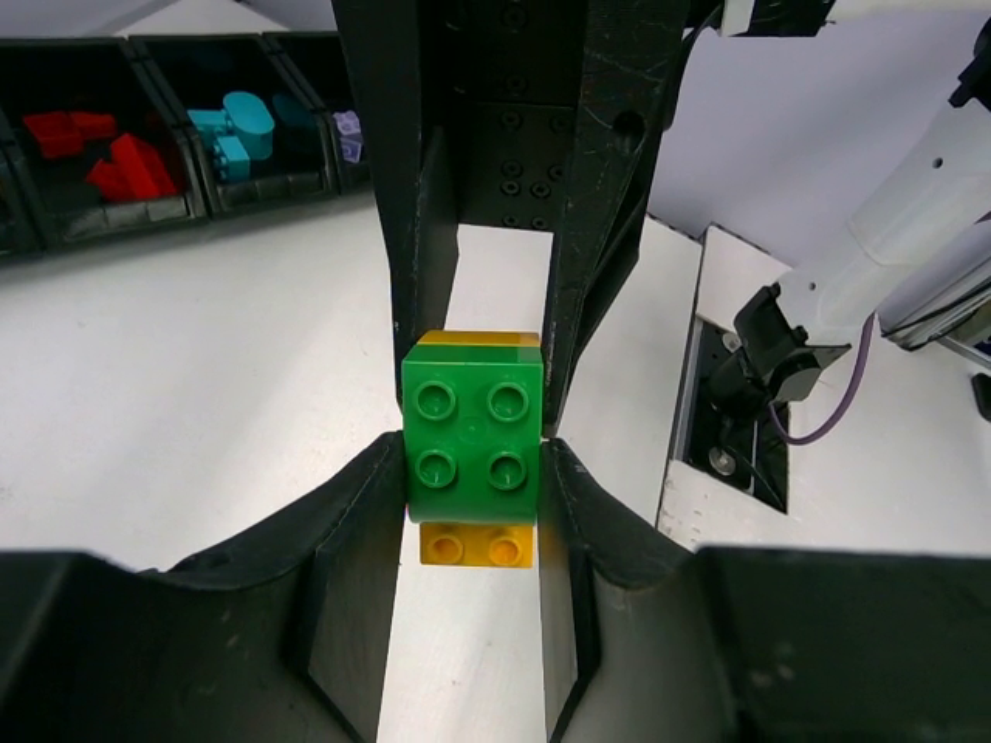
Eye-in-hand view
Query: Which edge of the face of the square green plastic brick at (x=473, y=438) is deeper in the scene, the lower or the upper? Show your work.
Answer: Normal (right, down, forward): [-0.06, 0.19, -0.98]
Result: the lower edge
